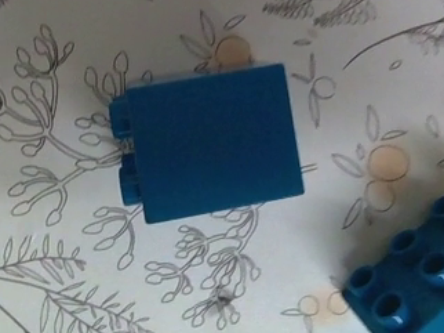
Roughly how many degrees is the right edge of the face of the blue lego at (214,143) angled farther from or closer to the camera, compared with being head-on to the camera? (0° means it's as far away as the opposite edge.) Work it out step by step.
Normal (right, down, forward): (0.11, 0.19, -0.98)
Result: 6 deg farther
